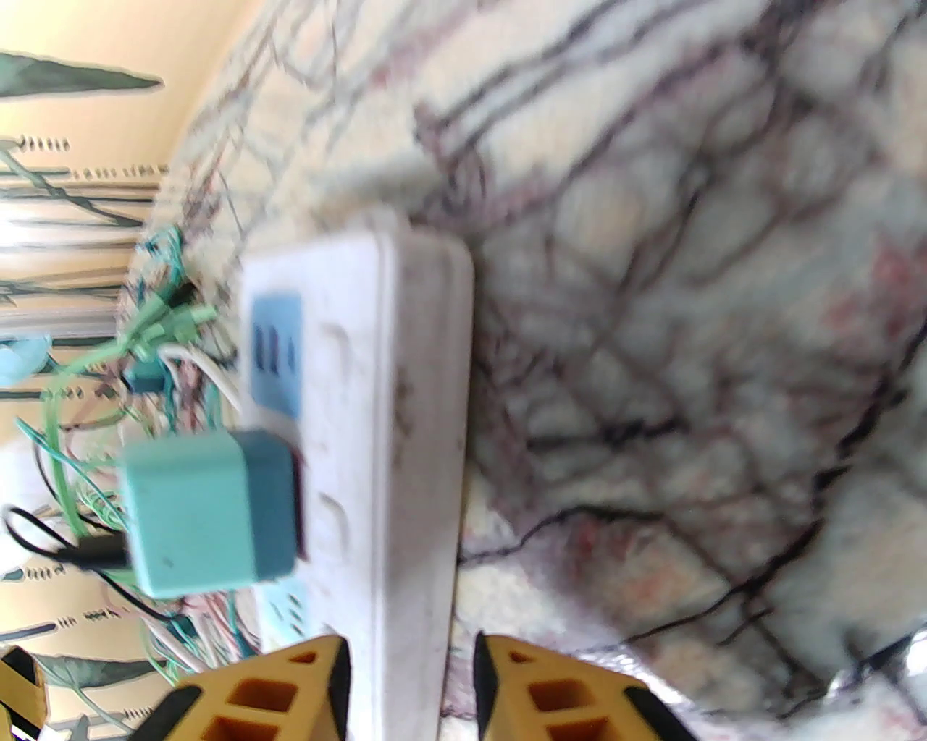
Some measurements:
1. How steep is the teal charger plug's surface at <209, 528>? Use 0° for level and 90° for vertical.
80°
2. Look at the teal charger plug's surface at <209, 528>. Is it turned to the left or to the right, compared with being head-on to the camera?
To the right
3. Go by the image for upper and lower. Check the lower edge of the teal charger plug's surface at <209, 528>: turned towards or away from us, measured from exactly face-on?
Away from us
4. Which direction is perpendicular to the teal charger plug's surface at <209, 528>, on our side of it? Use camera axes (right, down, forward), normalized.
(0.62, 0.12, -0.78)
